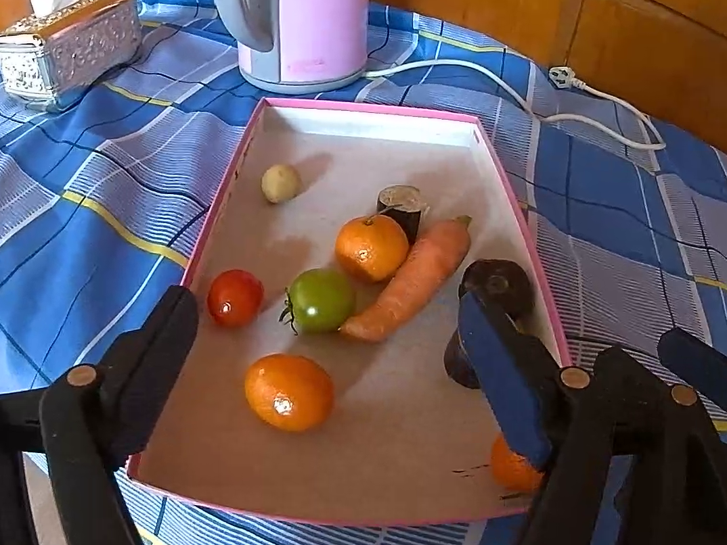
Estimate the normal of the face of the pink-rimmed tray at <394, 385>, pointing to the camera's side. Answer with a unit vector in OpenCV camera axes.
x=0.11, y=-0.62, z=-0.78

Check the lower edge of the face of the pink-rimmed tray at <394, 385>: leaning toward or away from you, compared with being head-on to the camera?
toward me

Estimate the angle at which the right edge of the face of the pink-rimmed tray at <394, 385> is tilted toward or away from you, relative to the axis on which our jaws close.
away from me by 2 degrees

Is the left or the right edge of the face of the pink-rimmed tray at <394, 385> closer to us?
the left edge

